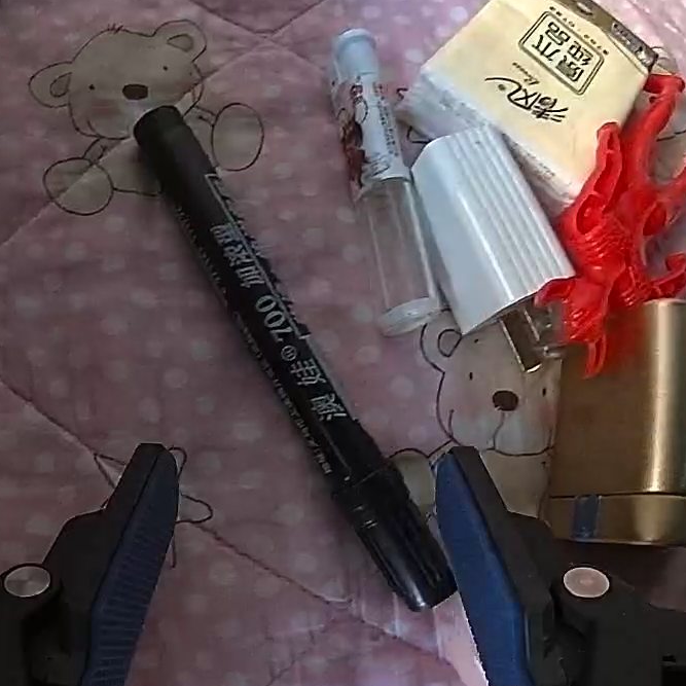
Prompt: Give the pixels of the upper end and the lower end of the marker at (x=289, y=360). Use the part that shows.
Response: (x=147, y=112) and (x=436, y=604)

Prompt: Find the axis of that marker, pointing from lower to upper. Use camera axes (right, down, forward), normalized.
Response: x=-0.51, y=-0.85, z=0.10

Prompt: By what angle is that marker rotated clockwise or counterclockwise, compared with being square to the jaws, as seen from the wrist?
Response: 34 degrees CCW

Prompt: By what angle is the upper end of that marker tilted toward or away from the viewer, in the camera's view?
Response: 9 degrees away

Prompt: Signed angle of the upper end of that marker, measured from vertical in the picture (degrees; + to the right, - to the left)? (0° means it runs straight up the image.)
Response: -30

